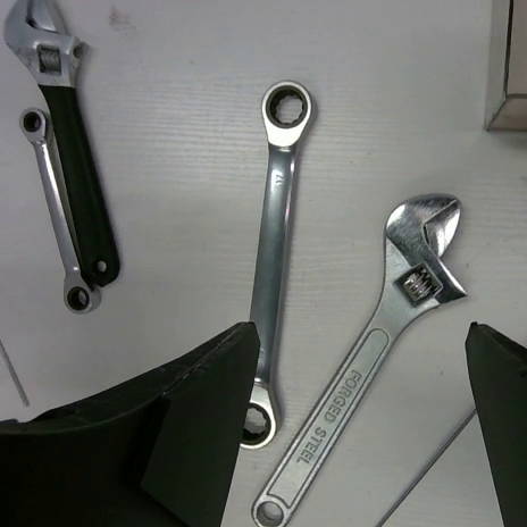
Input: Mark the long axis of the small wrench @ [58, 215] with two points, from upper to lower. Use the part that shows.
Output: [32, 109] and [83, 313]
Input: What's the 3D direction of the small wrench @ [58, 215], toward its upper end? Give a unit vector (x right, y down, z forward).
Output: x=-0.23, y=-0.97, z=0.03
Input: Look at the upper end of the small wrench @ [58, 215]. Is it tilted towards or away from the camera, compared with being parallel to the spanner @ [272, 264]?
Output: away from the camera
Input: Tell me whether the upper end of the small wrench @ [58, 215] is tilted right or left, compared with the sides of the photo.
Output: left
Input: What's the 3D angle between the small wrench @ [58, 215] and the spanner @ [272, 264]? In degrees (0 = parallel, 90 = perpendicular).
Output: 19 degrees
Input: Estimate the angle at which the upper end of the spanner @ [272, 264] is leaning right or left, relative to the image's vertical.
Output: right by 4 degrees
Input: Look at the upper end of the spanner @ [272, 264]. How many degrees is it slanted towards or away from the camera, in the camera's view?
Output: towards the camera by 6 degrees
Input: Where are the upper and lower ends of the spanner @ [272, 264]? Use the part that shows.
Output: [287, 80] and [258, 448]
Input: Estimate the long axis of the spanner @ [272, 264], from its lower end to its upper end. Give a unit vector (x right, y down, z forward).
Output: x=0.08, y=-0.99, z=-0.08
